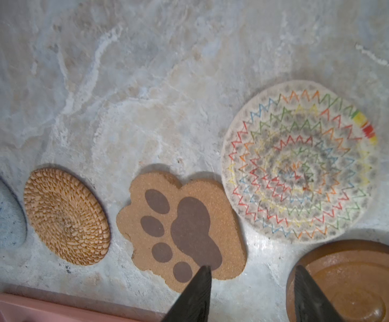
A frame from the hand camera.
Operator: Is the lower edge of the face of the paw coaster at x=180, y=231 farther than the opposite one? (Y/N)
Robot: Y
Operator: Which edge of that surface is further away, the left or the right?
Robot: left
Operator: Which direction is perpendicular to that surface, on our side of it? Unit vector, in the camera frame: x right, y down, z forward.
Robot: x=-0.48, y=0.25, z=-0.84
